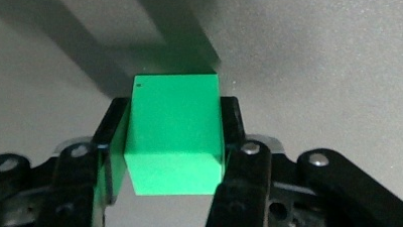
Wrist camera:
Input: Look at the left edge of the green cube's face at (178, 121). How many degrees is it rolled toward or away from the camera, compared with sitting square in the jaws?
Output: 1° toward the camera
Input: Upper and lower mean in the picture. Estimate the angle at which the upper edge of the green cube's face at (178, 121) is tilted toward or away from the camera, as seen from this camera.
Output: 30° away from the camera
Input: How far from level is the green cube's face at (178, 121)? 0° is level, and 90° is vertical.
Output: 88°
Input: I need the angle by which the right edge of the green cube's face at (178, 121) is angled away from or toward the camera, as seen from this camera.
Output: 3° toward the camera
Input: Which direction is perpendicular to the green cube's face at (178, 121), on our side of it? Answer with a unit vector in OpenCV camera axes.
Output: (0.00, -0.51, -0.86)
